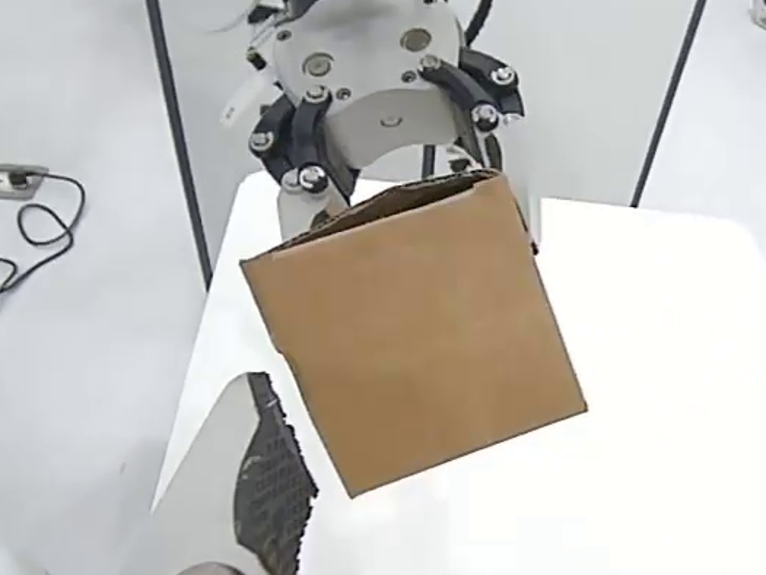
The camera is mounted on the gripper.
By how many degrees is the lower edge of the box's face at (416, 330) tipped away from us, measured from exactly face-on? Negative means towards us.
14
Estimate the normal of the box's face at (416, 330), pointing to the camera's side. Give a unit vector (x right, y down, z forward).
x=-0.11, y=0.19, z=-0.98
